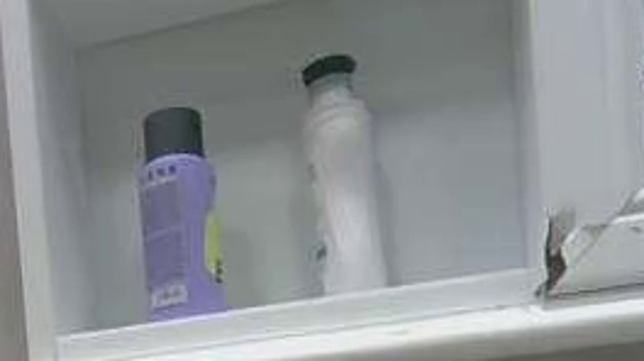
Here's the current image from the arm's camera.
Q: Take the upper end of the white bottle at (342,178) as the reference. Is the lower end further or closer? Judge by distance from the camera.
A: Closer.
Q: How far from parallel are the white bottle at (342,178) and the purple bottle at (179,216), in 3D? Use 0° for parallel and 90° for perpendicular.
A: 2 degrees.
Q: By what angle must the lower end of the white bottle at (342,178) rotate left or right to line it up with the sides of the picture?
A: Turn it 6 degrees left.
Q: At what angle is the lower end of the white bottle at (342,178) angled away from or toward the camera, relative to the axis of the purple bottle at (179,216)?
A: 1 degree away from the camera.
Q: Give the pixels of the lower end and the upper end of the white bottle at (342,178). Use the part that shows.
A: (354,292) and (328,56)
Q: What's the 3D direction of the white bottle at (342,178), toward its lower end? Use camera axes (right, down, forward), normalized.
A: [0.14, 0.93, -0.34]
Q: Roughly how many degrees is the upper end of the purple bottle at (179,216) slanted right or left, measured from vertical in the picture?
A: 4 degrees left.
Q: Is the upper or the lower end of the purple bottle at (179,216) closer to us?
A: The lower end.
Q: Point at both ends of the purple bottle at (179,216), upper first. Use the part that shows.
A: (170,108) and (186,317)
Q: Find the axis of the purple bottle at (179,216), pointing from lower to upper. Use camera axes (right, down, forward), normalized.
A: [-0.11, -0.92, 0.37]
